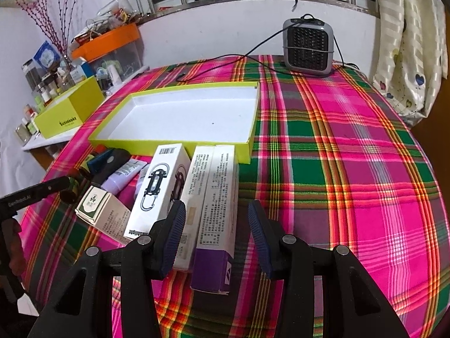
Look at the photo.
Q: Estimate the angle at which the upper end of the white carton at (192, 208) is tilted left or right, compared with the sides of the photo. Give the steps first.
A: Ends: upper (202, 144); lower (185, 271)
Result: 8° right
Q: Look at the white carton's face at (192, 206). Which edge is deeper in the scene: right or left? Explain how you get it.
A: Normal (right, down, forward): x=-0.09, y=-0.61, z=-0.79
Result: The left edge
